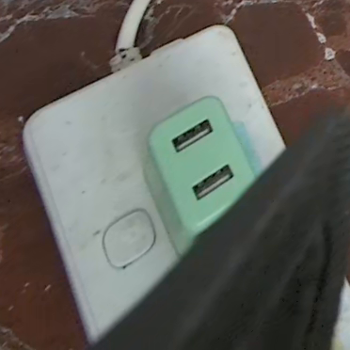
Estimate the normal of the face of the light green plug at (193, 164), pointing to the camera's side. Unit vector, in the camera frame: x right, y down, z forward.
(0.05, -0.25, -0.97)
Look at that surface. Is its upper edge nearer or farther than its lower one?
farther
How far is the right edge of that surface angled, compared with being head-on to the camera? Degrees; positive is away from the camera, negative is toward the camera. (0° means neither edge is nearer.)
4
